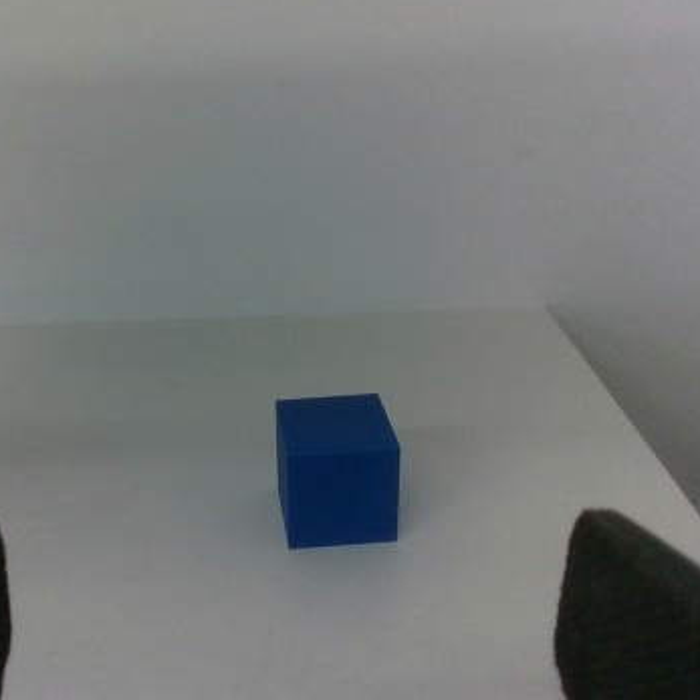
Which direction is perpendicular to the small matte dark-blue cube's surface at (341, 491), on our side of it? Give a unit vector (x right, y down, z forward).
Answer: x=0.15, y=0.59, z=-0.79
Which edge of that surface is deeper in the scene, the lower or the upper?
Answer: lower
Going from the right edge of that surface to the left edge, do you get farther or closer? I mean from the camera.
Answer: closer
